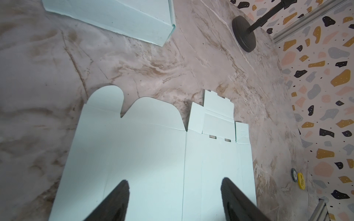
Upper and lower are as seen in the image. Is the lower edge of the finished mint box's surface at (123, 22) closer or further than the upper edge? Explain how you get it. Normal (right, down, forward): x=0.19, y=0.94, z=-0.28
Result: further
